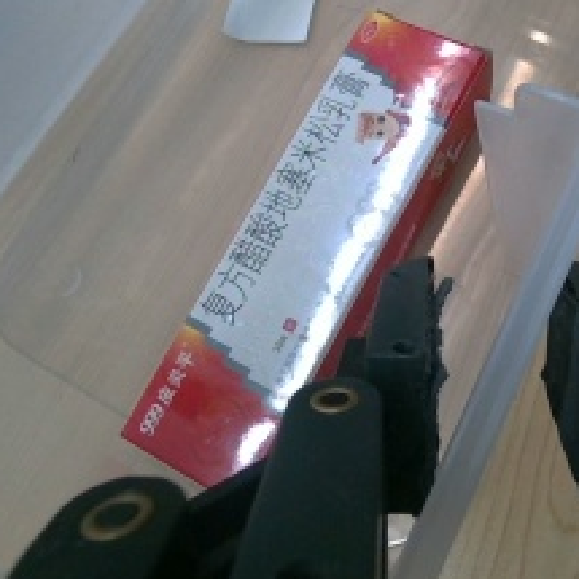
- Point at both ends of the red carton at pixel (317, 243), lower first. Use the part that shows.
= (173, 468) and (455, 30)
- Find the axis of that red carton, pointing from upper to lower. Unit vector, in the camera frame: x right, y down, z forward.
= (-0.53, 0.85, -0.03)
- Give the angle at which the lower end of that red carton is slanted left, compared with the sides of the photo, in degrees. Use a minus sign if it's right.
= 33
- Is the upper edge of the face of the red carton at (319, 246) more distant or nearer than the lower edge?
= more distant
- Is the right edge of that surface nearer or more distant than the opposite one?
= nearer
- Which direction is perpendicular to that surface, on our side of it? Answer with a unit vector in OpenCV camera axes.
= (-0.31, -0.22, -0.92)
